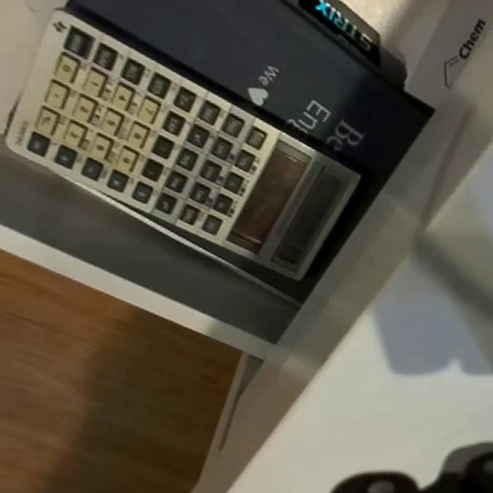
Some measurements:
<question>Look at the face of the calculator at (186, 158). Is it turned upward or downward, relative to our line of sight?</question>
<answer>down</answer>
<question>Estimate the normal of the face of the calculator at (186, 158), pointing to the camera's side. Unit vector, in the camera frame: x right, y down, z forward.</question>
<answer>[-0.18, 0.44, -0.88]</answer>
